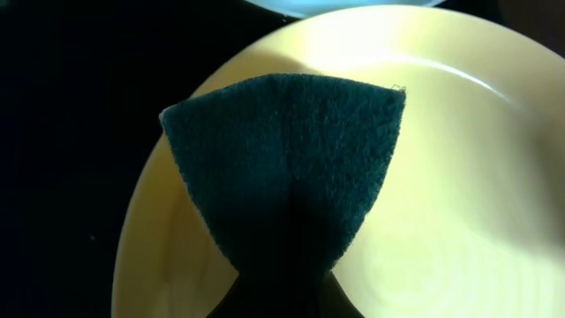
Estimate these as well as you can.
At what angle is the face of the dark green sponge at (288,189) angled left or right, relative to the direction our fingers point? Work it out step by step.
Normal (right, down, forward): (-0.15, 0.04, -0.99)
Fingers: (0.01, -0.44, 0.90)
Result: 9 deg left.
